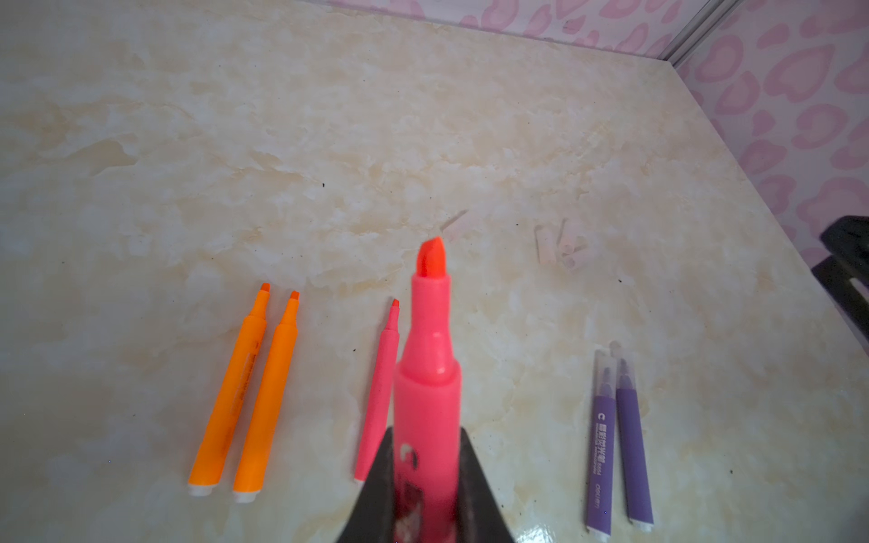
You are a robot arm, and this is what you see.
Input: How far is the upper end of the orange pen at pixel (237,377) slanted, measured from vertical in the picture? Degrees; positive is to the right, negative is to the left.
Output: 18
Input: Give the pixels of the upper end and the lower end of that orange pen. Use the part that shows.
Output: (267,283) and (199,495)
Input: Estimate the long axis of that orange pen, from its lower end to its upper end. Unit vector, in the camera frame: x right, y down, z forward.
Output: [0.07, -0.90, 0.44]
